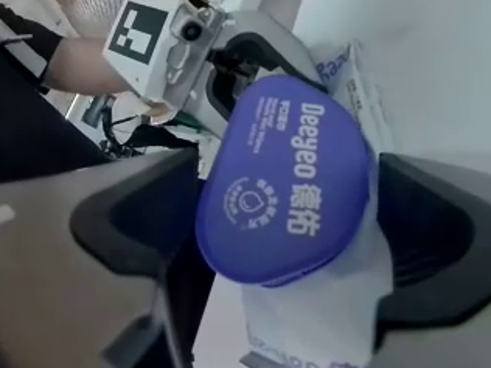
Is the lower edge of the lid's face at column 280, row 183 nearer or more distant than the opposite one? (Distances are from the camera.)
Nearer
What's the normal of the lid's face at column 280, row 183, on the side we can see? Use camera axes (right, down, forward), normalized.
x=-0.15, y=-0.23, z=-0.96
